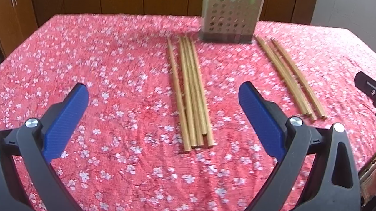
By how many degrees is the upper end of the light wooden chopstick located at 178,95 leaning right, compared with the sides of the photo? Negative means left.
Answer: -10
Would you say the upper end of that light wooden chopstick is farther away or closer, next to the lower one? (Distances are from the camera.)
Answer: farther away
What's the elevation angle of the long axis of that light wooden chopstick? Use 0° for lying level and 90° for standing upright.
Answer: 0°
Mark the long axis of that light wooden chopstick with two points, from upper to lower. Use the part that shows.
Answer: 168,37 and 188,152
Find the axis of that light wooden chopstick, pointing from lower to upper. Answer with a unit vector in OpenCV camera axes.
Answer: (-0.16, -0.76, 0.62)
